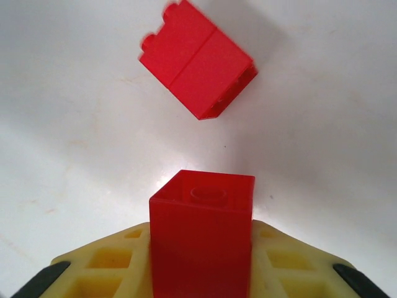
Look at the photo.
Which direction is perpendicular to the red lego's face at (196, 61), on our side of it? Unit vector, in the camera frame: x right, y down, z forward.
(-0.29, 0.13, -0.95)

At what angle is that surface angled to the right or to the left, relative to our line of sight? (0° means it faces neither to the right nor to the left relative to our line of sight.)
Left by 17°

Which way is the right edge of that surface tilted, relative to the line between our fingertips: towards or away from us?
Towards

